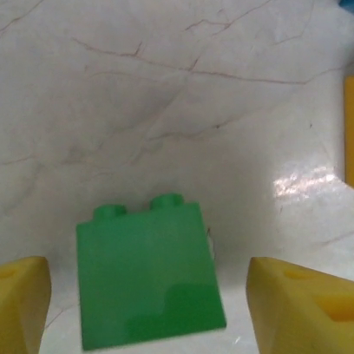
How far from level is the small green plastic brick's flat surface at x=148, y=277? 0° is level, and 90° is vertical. 41 degrees
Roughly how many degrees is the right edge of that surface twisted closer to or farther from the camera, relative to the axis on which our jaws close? 4 degrees closer to the camera
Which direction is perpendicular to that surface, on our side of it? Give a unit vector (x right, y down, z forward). (0.01, -0.34, -0.94)
